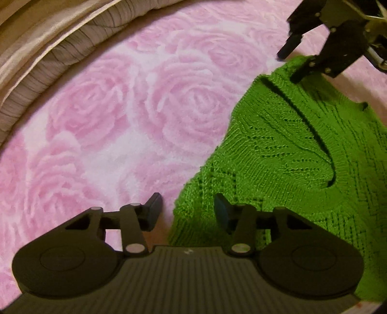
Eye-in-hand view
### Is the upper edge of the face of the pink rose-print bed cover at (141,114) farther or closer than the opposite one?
Farther

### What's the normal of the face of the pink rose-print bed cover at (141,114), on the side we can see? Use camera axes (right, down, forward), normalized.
(0.10, -0.28, -0.95)

